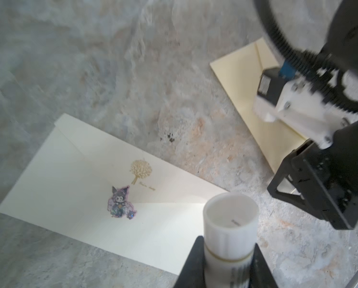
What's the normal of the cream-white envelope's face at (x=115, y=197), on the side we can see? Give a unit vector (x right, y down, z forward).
x=-0.01, y=-0.18, z=-0.98
